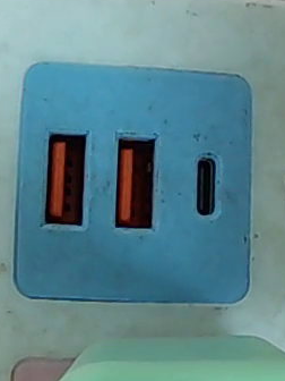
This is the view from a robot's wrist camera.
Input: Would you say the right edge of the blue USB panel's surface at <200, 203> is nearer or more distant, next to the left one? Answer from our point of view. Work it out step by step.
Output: Normal (right, down, forward): [0.14, -0.14, -0.98]
Result: more distant
